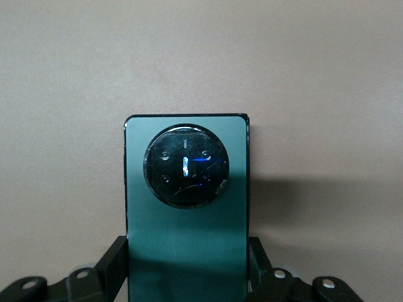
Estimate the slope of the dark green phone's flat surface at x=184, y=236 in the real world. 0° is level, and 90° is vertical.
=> 1°
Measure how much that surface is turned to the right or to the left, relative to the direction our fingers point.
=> left by 2°
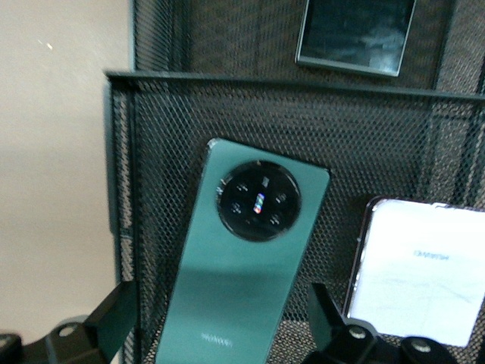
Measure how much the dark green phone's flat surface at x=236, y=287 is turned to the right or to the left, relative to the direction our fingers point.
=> left by 2°
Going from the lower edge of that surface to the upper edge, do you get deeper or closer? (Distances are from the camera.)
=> closer
